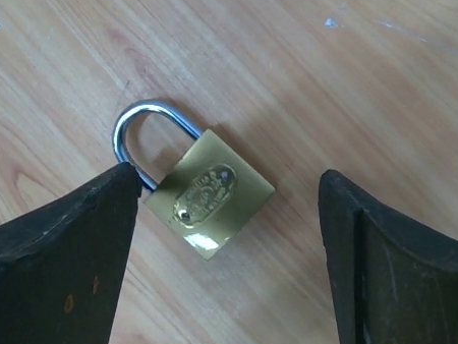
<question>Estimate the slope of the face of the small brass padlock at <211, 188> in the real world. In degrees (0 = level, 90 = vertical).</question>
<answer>6°.</answer>
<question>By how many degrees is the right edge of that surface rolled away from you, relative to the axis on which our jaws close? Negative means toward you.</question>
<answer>-8</answer>
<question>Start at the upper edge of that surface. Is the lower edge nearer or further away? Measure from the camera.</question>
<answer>Further away.</answer>
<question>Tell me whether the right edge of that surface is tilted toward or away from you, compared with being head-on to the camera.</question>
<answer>Toward me.</answer>
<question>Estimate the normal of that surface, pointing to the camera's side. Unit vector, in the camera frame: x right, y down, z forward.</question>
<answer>(-0.19, 0.14, -0.97)</answer>
